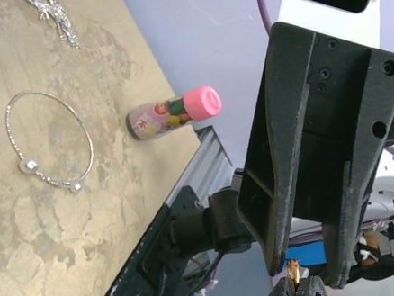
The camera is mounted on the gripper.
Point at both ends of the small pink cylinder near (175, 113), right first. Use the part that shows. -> (219, 97) and (127, 129)
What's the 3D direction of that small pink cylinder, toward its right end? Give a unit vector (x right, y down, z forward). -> [0.85, -0.30, -0.43]
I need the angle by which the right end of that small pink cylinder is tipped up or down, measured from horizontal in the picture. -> up by 19 degrees
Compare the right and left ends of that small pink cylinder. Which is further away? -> left
